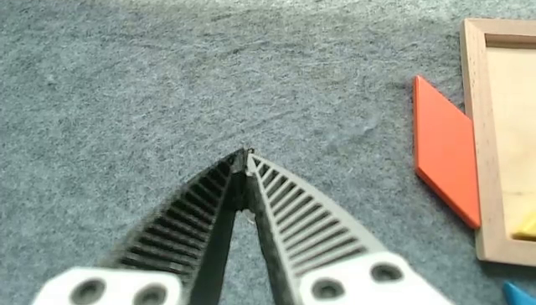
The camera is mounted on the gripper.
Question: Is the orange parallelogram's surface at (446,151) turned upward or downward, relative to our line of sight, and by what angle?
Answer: 16° up

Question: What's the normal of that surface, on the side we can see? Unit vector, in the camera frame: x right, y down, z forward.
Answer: (-0.11, -0.25, -0.96)

